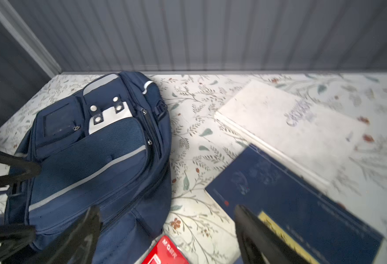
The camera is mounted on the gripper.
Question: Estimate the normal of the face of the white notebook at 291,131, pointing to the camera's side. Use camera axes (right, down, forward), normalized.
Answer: (-0.08, -0.57, -0.82)

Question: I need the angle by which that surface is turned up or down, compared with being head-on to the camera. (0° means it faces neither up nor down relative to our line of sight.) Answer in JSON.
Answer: {"direction": "up", "degrees": 38}

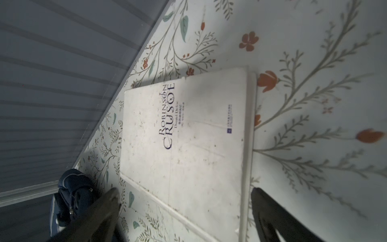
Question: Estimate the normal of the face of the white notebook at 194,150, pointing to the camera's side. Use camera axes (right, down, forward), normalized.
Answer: (-0.62, -0.02, -0.79)

